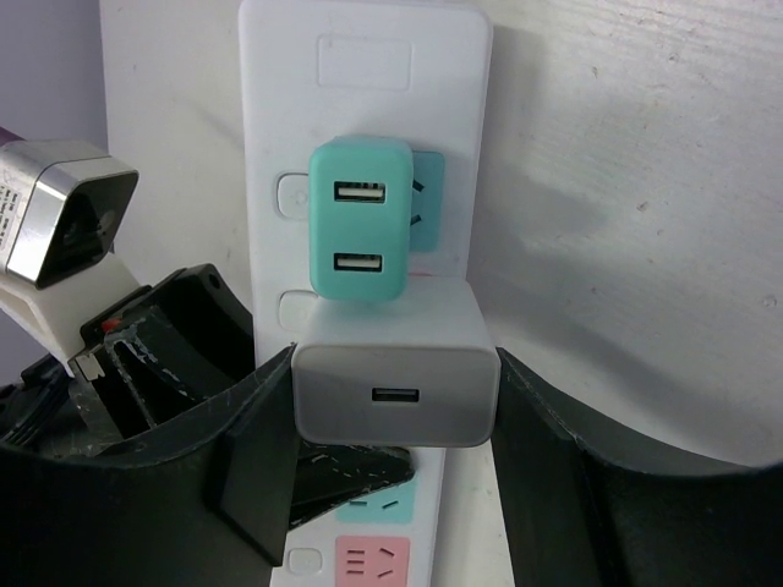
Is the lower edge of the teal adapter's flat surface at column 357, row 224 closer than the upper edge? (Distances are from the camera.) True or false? False.
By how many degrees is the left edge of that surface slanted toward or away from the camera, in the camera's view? Away by 5 deg.
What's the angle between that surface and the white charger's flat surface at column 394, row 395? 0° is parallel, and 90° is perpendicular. 3 deg.
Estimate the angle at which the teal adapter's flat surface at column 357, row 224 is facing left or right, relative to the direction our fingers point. Right by 1 deg.
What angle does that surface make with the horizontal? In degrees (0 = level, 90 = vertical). 45 deg.
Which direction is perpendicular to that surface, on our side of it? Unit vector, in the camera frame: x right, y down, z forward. [-0.01, 0.31, -0.95]
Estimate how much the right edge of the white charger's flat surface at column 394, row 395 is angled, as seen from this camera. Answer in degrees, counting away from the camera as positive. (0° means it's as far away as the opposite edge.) -2
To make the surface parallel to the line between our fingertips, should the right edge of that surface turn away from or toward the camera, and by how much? Turn it away from the camera by 1 deg.
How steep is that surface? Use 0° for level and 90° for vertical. 44 deg.
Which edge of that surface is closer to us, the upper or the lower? Upper.
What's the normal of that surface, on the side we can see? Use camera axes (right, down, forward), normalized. [-0.03, 0.26, -0.97]
